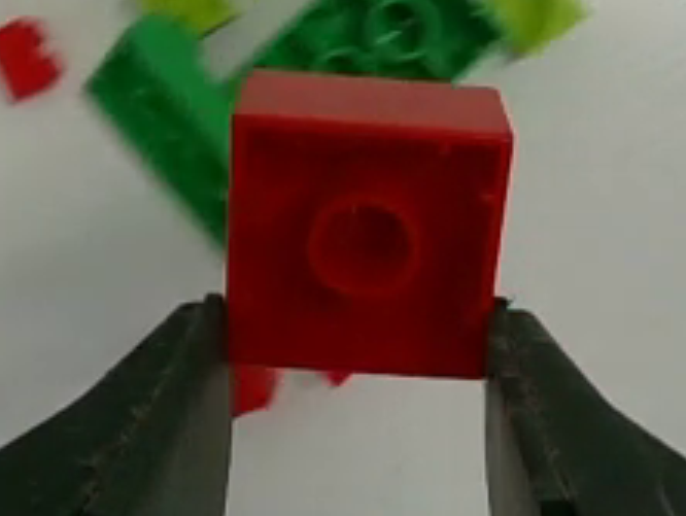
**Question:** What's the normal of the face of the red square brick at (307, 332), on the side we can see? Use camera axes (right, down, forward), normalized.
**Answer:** (-0.02, 0.39, -0.92)

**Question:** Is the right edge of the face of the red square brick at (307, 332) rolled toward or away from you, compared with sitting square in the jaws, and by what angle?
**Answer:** 2° away

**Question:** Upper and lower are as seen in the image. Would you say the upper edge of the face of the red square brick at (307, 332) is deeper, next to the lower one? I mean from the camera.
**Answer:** No

